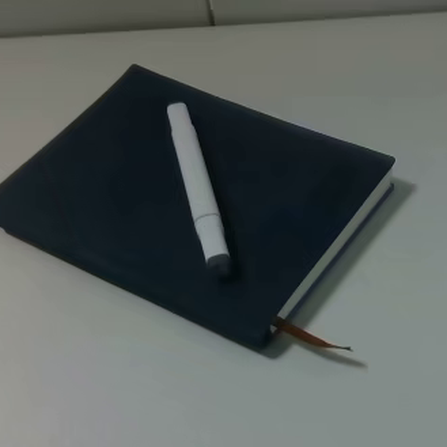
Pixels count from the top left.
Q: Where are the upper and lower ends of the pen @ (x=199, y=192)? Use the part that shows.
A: (x=175, y=103) and (x=222, y=277)
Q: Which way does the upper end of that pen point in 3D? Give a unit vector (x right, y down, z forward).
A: (-0.19, -0.67, 0.71)
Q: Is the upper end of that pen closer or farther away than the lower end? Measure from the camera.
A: Farther away
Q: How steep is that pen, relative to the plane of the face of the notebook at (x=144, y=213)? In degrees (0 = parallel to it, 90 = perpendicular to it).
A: 1°
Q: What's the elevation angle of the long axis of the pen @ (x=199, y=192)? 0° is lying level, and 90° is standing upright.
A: 1°
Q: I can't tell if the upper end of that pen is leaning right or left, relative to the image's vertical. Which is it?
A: Left
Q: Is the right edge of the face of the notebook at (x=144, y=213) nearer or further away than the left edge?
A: Nearer
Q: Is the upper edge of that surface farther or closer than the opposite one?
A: Farther
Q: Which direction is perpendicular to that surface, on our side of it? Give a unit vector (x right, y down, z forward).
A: (-0.14, -0.69, -0.71)
